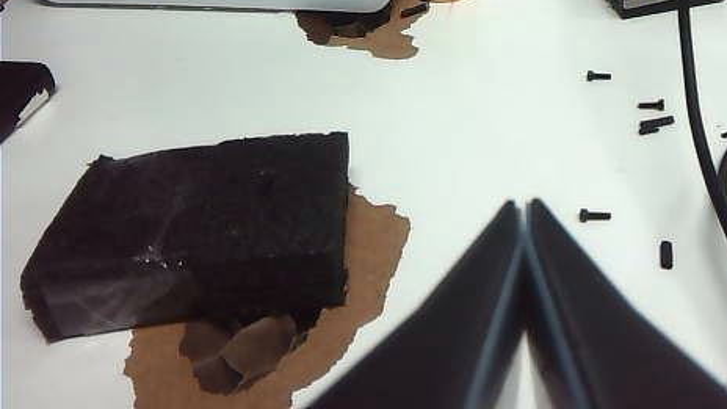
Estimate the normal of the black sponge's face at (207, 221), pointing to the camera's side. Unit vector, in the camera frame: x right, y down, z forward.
[-0.13, -0.69, -0.71]
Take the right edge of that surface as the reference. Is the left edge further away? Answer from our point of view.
Yes
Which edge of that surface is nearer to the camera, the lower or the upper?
The lower edge
